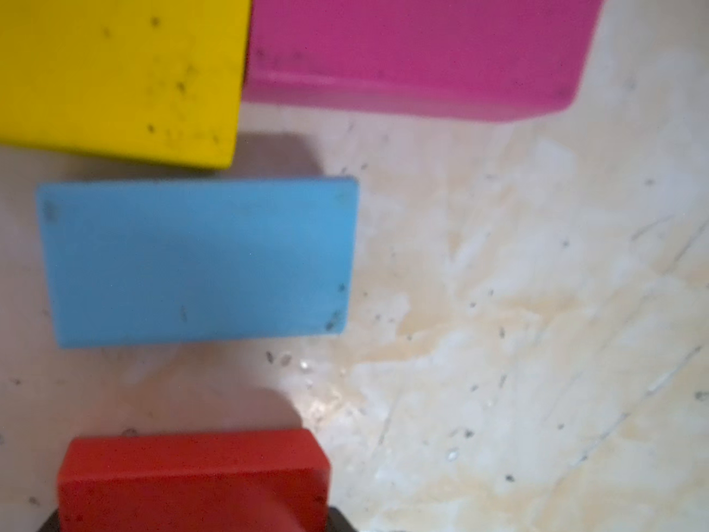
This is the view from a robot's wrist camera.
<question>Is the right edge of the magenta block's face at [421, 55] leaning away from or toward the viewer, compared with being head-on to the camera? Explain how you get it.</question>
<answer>Normal (right, down, forward): [0.47, 0.17, -0.86]
Result: Away from the viewer.</answer>
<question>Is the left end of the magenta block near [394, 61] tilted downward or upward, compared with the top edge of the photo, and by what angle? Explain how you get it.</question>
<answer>Ends: left [247, 54]; right [586, 72]
Result: 3 deg upward.</answer>
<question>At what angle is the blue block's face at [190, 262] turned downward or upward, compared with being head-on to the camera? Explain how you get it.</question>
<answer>Normal (right, down, forward): [0.47, 0.20, -0.86]
Result: 11 deg downward.</answer>
